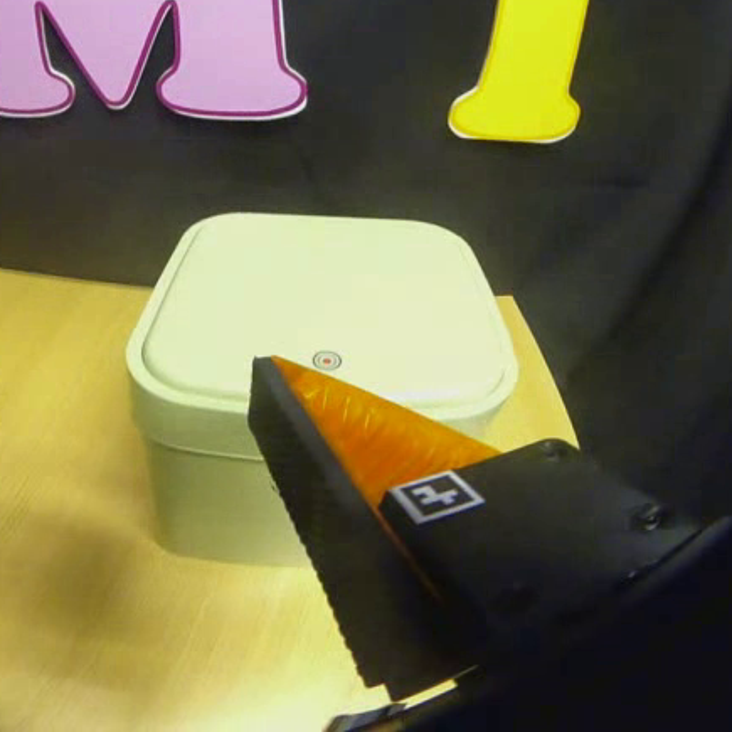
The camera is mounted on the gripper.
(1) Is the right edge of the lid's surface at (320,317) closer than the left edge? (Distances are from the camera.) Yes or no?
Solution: No.
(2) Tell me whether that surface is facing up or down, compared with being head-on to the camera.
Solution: Up.
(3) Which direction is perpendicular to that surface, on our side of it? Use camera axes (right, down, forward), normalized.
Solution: (0.19, -0.69, -0.70)
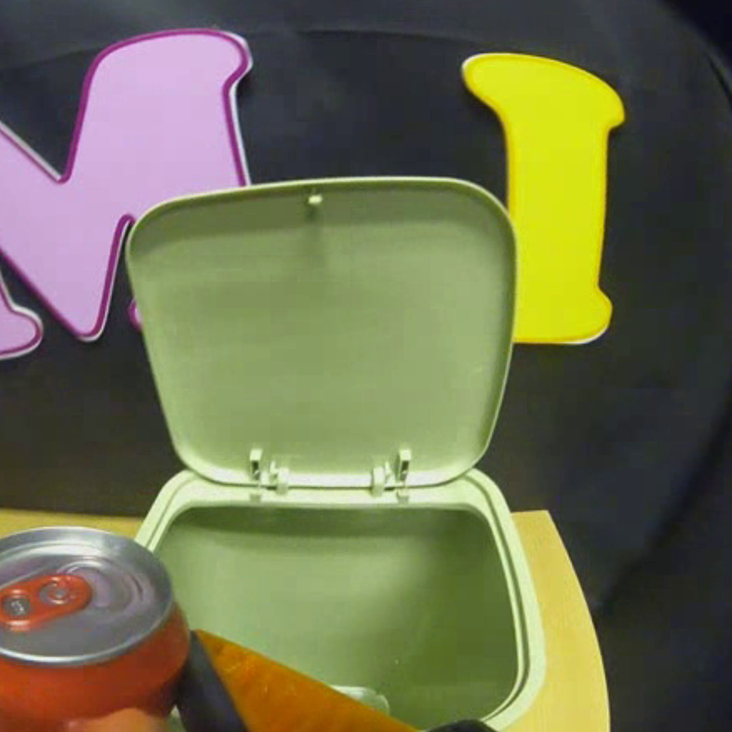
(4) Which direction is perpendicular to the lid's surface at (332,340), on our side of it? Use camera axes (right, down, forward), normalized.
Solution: (0.07, 0.50, -0.86)
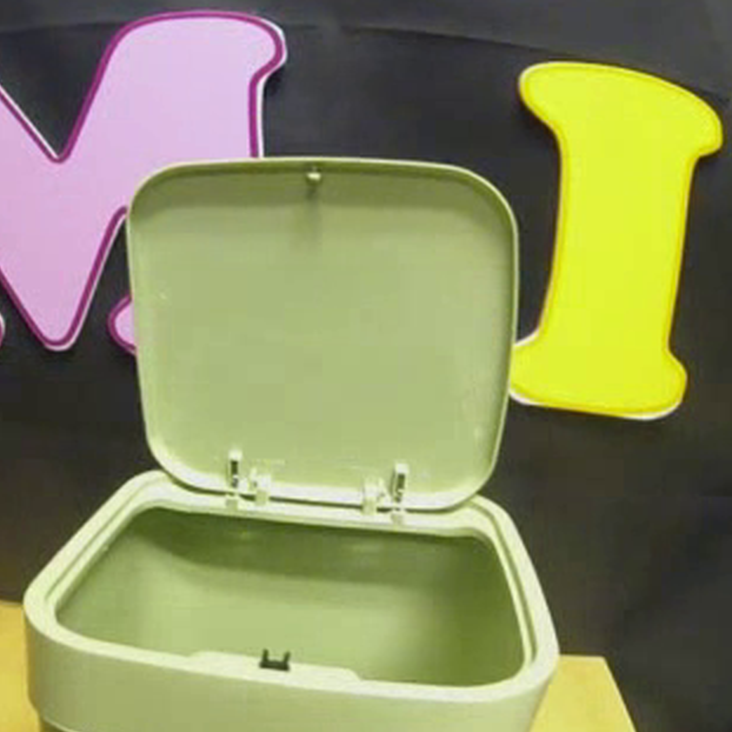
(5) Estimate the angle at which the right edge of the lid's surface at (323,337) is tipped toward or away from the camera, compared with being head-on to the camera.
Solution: Toward by 4 degrees.
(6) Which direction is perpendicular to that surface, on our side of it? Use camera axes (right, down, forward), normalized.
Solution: (-0.02, 0.30, -0.96)
